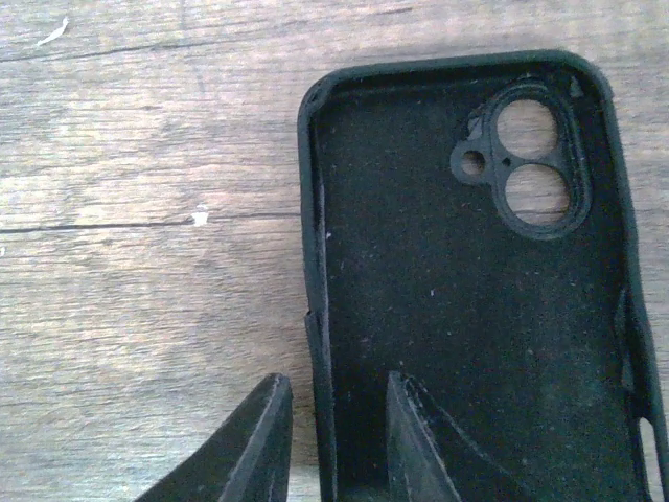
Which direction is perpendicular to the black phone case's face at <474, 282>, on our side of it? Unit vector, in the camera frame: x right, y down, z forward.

(-0.01, -0.10, -0.99)

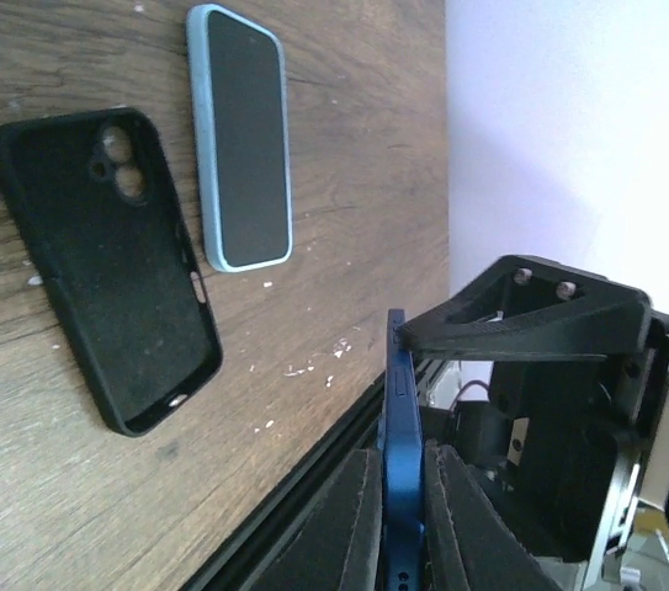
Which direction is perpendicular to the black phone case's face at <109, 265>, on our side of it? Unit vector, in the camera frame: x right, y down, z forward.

(0.88, 0.05, -0.48)

